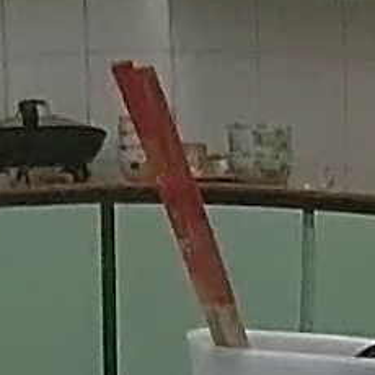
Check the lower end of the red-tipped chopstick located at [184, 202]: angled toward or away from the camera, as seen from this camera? away from the camera
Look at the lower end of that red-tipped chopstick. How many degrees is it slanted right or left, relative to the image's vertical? 20° right
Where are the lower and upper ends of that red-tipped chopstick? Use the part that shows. [233, 349] and [129, 57]
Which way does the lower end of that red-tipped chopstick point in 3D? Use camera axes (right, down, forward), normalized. x=0.27, y=0.91, z=0.30
